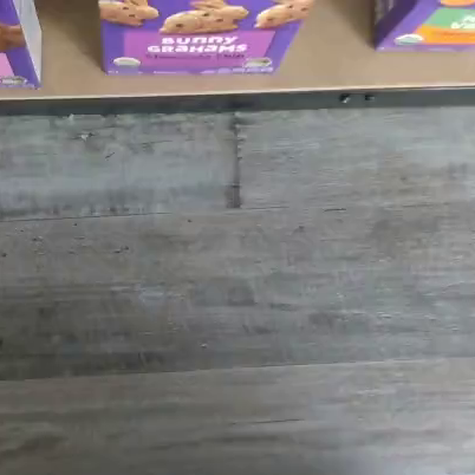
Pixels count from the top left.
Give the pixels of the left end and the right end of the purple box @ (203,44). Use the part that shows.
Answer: (100,46) and (309,42)
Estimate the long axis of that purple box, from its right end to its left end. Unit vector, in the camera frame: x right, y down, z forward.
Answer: [-0.99, 0.01, -0.14]
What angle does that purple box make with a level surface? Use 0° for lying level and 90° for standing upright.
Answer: 1°
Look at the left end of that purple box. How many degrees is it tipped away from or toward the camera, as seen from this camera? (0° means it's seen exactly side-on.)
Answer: 5° toward the camera
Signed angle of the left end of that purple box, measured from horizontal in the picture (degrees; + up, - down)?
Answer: -1
